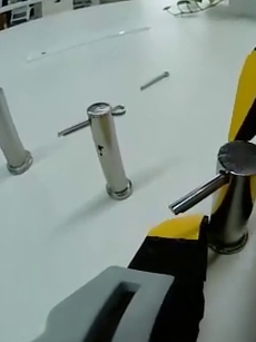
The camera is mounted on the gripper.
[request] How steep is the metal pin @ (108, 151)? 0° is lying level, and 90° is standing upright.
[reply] 89 degrees
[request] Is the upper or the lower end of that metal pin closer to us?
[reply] the upper end
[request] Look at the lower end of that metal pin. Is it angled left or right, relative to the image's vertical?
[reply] right
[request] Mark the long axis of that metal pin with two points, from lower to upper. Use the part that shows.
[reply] (123, 199) and (97, 103)
